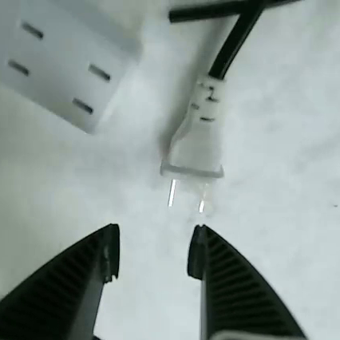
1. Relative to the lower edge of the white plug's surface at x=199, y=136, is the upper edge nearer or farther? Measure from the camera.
nearer
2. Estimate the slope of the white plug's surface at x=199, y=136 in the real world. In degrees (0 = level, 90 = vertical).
2°
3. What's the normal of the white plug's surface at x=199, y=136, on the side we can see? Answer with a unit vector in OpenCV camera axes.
x=0.00, y=0.53, z=-0.85
